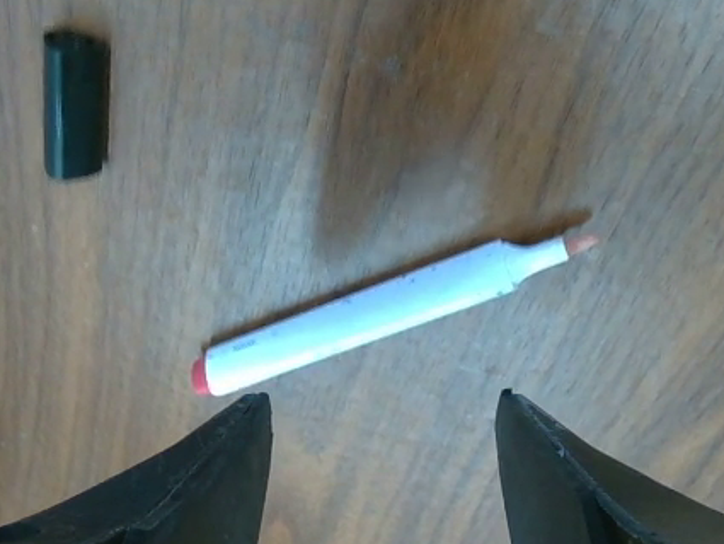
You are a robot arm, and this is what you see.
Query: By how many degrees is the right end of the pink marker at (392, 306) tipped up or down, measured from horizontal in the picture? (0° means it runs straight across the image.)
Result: 20 degrees up
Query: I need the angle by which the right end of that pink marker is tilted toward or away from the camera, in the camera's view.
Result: 20 degrees toward the camera
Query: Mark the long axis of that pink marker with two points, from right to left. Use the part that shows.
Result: (594, 232) and (191, 381)
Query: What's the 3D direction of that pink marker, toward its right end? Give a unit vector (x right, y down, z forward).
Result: x=0.88, y=-0.35, z=-0.34
